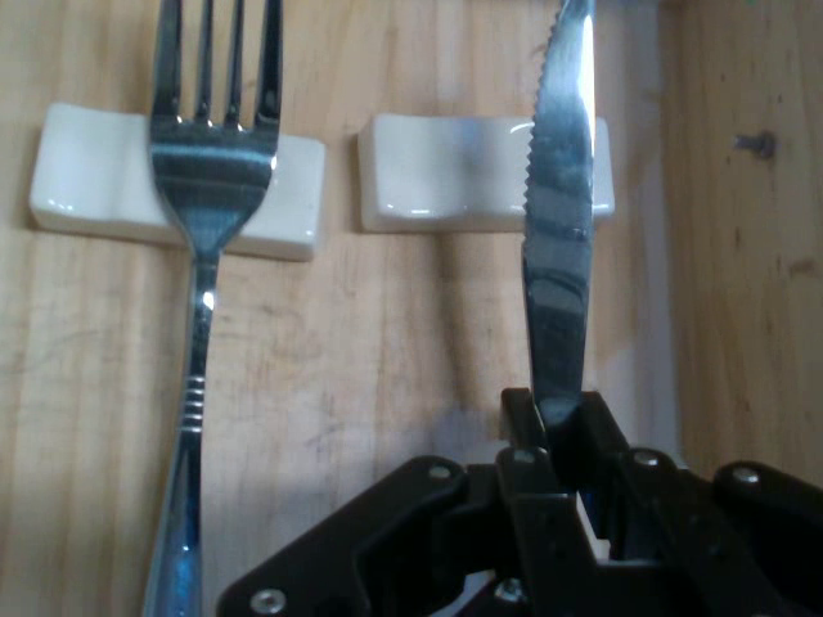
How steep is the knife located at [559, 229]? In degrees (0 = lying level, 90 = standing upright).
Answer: 20°.
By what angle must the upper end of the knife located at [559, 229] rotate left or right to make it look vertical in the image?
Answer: Turn it left by 2°.
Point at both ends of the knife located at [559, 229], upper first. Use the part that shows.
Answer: [568, 0] and [552, 444]
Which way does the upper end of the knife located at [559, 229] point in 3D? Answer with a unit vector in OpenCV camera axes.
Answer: (0.00, -0.99, -0.14)
